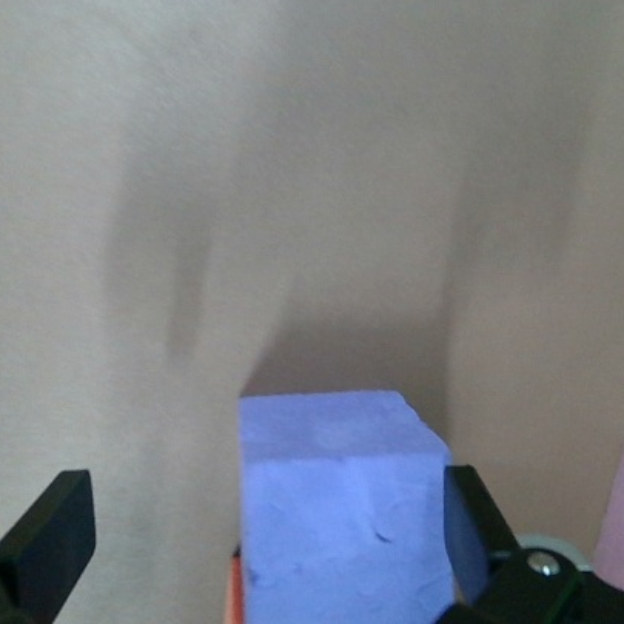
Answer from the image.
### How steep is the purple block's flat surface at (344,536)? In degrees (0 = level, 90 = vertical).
7°

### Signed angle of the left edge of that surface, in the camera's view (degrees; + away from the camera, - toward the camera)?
-13

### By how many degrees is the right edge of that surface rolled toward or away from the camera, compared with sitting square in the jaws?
9° away

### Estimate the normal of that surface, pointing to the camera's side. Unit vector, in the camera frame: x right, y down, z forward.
x=0.16, y=0.06, z=-0.99

